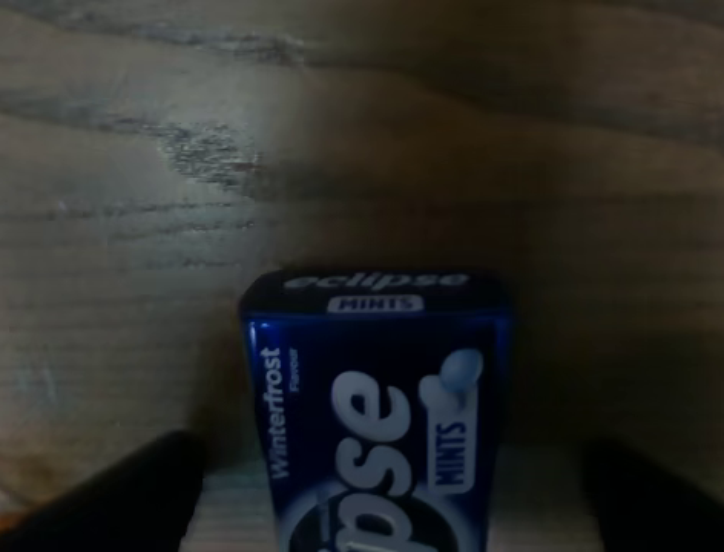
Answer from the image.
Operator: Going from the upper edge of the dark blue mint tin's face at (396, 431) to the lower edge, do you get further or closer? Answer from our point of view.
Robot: further
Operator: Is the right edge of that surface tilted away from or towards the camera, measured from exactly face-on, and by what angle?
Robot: towards the camera by 2°
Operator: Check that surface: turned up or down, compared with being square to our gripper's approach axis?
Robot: up
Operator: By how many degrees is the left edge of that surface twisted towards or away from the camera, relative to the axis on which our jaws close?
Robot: towards the camera by 3°
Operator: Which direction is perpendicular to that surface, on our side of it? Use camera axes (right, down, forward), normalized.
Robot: (-0.09, 0.27, -0.96)
